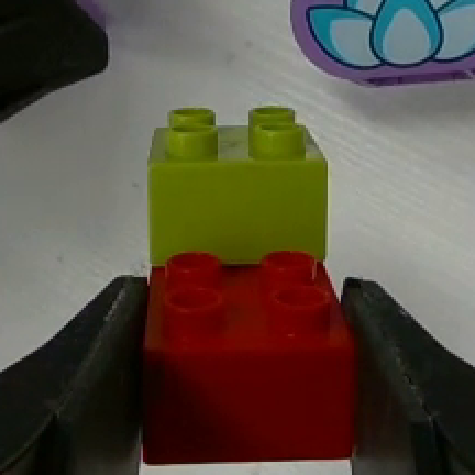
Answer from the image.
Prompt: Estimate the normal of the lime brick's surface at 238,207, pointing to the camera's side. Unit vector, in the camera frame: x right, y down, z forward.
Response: [0.05, 0.30, -0.95]

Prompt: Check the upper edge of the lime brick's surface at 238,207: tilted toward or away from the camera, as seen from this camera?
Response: toward the camera

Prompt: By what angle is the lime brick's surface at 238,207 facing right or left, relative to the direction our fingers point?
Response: 5° right

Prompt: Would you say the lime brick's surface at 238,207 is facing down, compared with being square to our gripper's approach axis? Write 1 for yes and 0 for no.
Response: 0

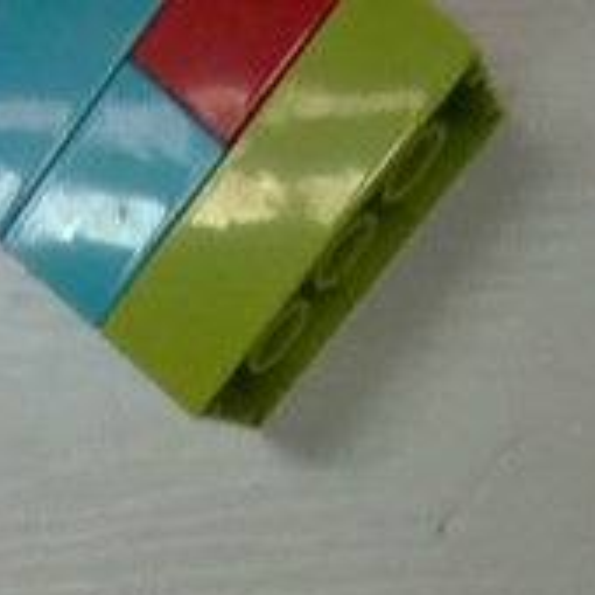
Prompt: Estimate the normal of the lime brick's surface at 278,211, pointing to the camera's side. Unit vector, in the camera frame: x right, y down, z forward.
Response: [-0.25, -0.13, -0.96]

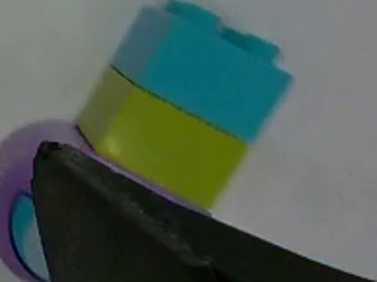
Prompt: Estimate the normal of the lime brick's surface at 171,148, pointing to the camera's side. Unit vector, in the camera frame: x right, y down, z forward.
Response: [0.26, 0.23, -0.94]

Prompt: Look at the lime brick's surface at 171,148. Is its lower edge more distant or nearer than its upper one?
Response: more distant

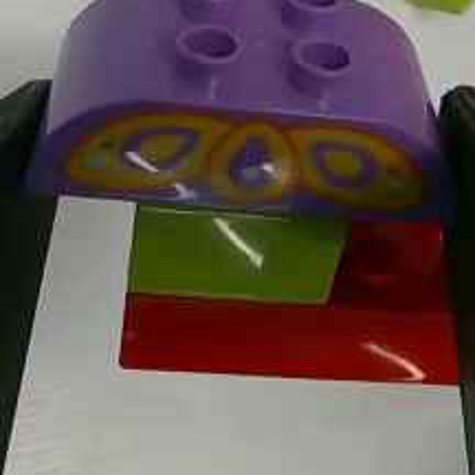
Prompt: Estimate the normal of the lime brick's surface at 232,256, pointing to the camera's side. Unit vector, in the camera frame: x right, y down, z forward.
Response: [0.00, 0.64, -0.77]

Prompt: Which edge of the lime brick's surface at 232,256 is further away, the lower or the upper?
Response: the lower edge

